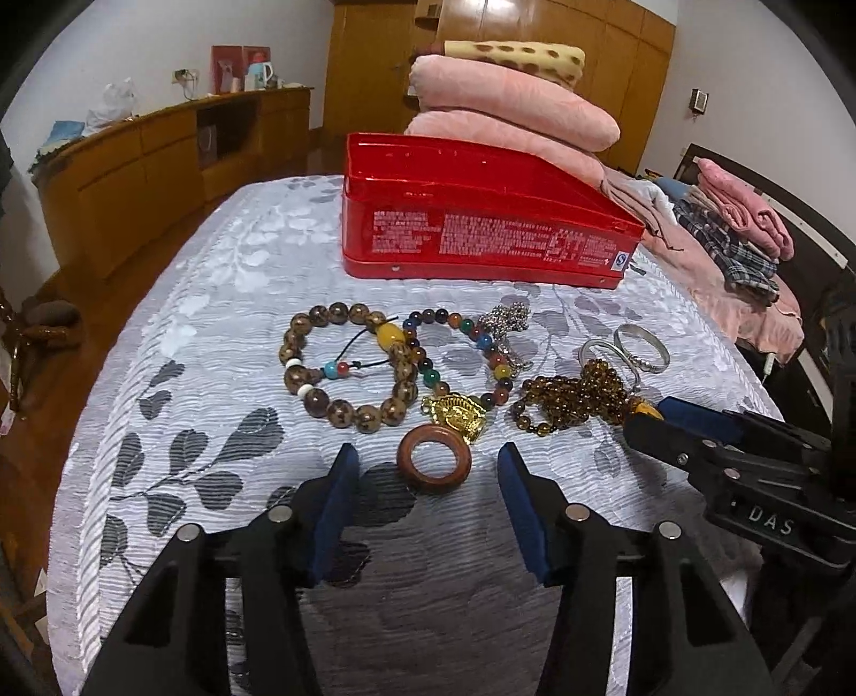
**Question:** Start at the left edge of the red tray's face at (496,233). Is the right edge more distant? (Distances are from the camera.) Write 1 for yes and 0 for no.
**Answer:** 1

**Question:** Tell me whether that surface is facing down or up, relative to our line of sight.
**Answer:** down

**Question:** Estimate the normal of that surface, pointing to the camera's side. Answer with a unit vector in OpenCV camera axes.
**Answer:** x=0.21, y=0.69, z=-0.69

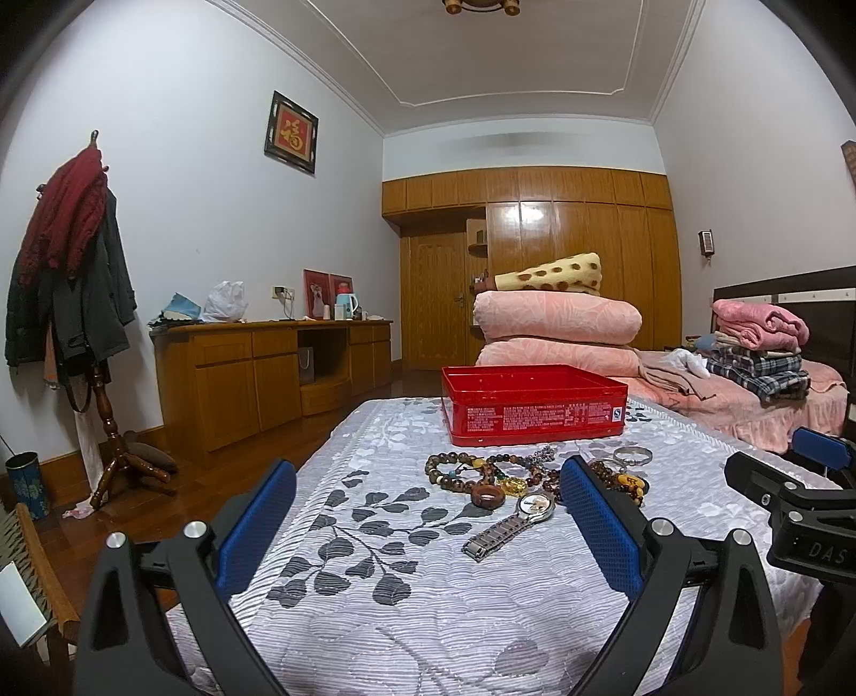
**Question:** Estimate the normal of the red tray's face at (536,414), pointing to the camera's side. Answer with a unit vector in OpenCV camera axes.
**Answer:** x=0.02, y=0.06, z=-1.00

